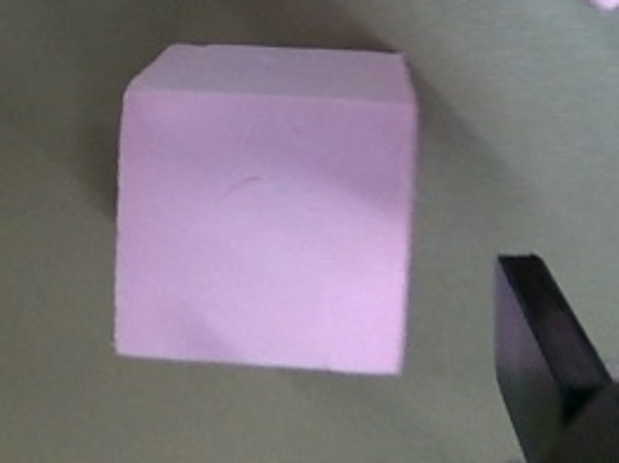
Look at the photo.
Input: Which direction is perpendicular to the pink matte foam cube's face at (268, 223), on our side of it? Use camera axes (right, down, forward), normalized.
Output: [-0.06, 0.34, -0.94]
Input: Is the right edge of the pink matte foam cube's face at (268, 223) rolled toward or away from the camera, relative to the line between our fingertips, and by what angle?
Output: toward by 5°
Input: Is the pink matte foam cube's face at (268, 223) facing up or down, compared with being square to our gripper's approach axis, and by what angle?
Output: up by 5°
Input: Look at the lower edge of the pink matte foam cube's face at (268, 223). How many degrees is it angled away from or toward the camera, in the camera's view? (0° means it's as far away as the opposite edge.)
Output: away by 19°
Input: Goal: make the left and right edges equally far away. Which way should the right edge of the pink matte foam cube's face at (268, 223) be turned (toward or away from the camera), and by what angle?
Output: turn it away from the camera by 6°
